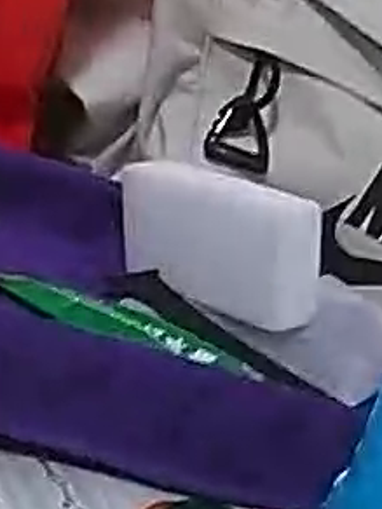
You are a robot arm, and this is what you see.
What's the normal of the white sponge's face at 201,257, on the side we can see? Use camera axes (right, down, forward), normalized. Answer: [-0.57, 0.06, -0.82]
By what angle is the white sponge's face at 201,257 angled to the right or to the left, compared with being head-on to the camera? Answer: 34° left.
